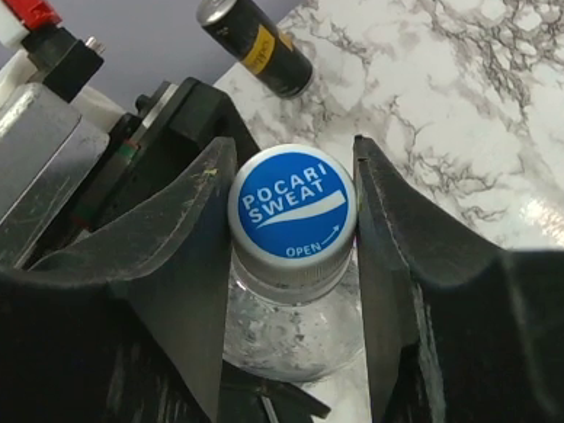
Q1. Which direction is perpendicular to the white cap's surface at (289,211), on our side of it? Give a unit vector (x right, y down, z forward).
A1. (-0.04, -0.26, -0.96)

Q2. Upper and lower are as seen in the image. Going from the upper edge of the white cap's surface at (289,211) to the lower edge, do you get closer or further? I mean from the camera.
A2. closer

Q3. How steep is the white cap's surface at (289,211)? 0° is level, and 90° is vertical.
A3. 36 deg

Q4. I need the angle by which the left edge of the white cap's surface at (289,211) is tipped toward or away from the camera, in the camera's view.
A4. away from the camera by 2 deg

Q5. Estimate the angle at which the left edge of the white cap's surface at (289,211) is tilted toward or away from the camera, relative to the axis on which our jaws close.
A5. toward the camera by 1 deg

